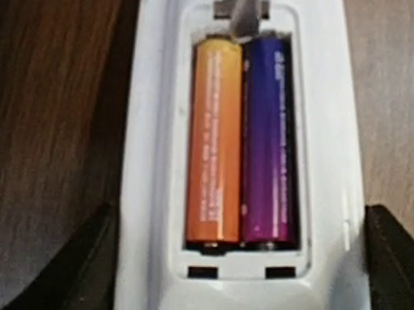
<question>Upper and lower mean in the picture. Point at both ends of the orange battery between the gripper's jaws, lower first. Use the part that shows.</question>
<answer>(210, 245) and (220, 39)</answer>
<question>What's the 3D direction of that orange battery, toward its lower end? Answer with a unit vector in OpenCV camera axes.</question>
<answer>[-0.06, 0.96, -0.26]</answer>
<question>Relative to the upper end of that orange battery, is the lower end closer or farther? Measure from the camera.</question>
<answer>Closer</answer>
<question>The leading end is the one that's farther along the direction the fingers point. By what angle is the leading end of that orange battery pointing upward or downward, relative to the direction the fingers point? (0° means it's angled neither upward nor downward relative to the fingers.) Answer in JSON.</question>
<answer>{"direction": "up", "degrees": 30}</answer>
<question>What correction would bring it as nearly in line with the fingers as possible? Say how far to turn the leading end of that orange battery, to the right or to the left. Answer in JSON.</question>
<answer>{"turn": "left", "degrees": 1}</answer>
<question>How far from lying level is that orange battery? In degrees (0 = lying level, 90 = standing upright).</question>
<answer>21°</answer>
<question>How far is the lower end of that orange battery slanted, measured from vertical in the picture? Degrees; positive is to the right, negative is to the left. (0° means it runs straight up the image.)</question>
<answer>-3</answer>
